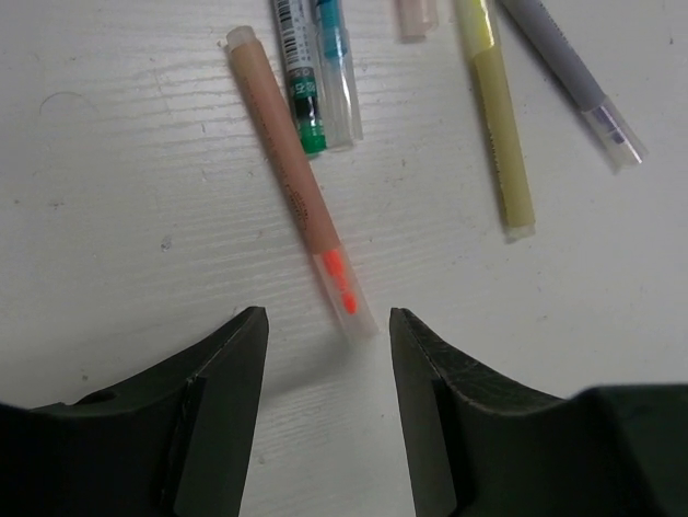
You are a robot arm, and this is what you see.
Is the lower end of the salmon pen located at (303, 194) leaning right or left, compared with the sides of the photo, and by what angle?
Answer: 23 degrees right
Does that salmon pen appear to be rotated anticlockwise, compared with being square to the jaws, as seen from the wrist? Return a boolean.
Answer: true
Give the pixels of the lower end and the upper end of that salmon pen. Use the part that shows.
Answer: (363, 338) and (234, 29)
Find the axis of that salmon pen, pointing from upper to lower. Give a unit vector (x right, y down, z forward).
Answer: [0.37, 0.91, 0.18]
